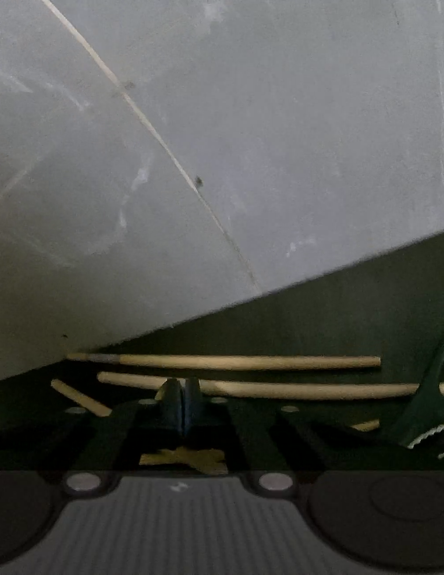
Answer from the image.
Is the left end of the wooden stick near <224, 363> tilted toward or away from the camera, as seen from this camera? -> away
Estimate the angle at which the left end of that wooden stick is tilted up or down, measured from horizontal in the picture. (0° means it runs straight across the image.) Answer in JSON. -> {"direction": "up", "degrees": 1}
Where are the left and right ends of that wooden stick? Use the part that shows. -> <67, 355> and <380, 361>
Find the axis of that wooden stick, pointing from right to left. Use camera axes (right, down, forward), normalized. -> x=-0.84, y=0.11, z=0.53
